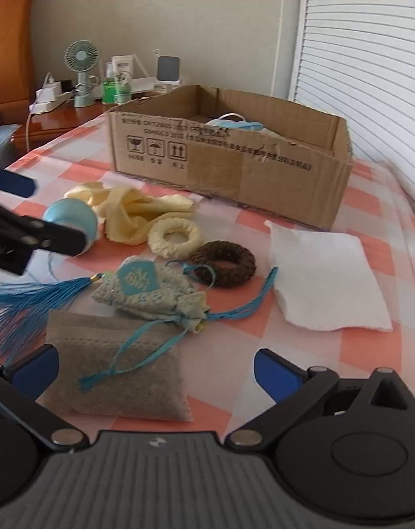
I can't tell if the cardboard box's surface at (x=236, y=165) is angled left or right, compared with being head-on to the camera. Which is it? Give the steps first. Normal (right, down, forward): (-0.37, 0.62, -0.69)
Result: left
